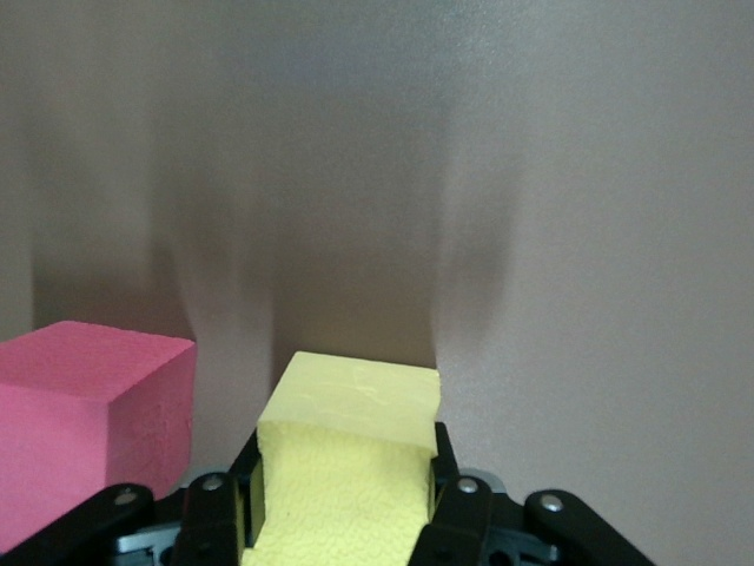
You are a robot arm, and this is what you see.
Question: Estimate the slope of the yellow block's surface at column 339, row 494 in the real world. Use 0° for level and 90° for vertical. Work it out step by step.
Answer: Normal (right, down, forward): (-0.08, 0.11, -0.99)
Up: (-0.05, 0.16, -0.99)
Result: 3 degrees.

